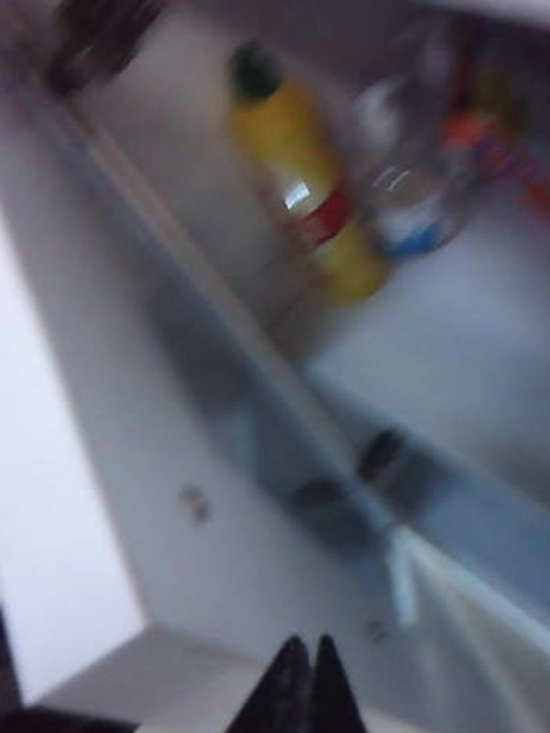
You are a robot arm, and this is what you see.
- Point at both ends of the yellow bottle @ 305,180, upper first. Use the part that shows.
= 242,46 and 360,299
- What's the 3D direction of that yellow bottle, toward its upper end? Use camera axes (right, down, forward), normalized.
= (-0.39, -0.56, -0.73)
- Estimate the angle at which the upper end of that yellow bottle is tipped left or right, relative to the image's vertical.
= left by 25 degrees
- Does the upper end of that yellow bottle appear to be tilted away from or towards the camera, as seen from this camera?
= towards the camera
